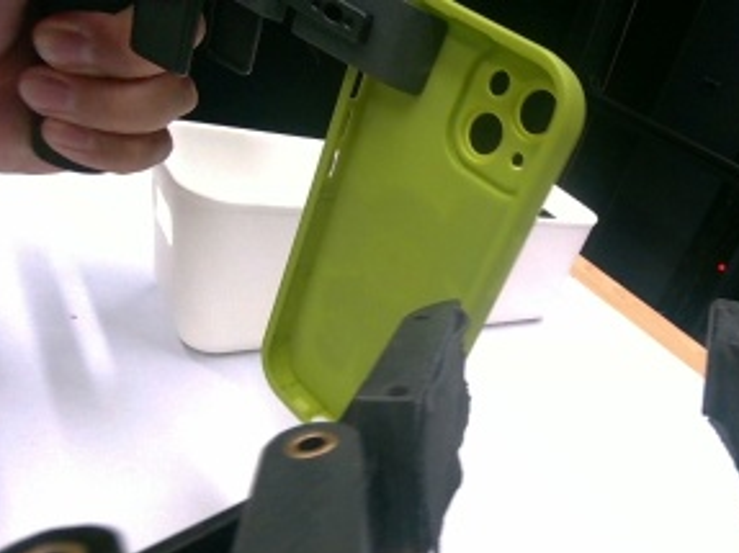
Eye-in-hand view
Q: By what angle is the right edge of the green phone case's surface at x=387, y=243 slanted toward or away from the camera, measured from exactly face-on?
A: 46 degrees toward.
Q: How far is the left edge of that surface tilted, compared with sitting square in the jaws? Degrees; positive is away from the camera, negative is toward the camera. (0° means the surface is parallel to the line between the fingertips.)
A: 32
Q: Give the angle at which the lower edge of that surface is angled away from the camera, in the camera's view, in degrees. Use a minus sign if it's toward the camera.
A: 3
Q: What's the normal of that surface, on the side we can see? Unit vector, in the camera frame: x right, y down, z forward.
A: (-0.74, 0.09, -0.67)
